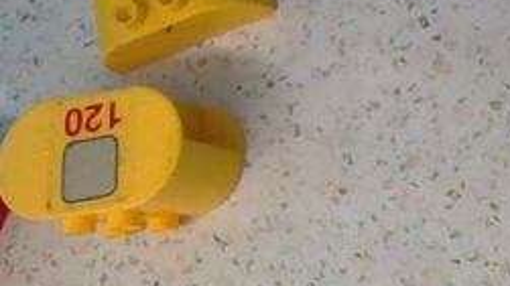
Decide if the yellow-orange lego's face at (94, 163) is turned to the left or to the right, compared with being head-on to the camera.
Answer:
left
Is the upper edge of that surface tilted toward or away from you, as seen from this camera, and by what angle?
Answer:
away by 13 degrees
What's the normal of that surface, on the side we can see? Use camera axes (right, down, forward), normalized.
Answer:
[-0.57, -0.17, -0.81]
